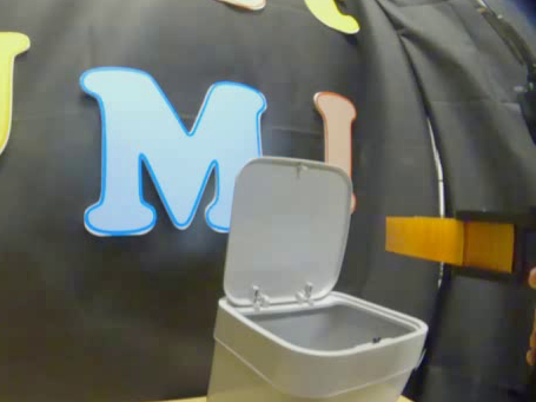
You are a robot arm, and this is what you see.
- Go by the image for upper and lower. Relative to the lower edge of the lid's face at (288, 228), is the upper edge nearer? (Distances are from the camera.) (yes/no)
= Yes.
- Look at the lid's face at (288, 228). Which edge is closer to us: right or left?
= The left edge.
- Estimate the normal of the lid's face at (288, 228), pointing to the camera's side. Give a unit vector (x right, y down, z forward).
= (0.60, 0.16, -0.79)
